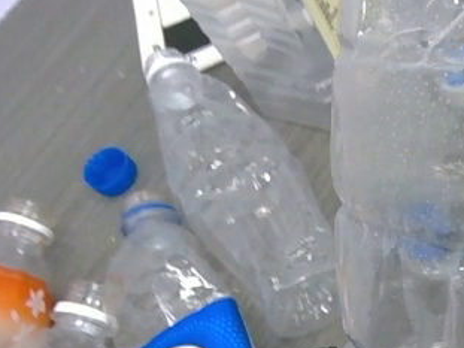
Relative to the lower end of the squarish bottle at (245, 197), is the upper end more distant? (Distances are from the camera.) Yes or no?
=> yes
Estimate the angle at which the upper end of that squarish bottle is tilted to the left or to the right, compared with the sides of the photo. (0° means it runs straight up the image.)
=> 31 degrees to the left
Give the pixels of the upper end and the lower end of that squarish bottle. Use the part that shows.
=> (157, 52) and (324, 325)
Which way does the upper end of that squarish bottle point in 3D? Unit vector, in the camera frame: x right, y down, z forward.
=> [-0.35, -0.62, 0.70]
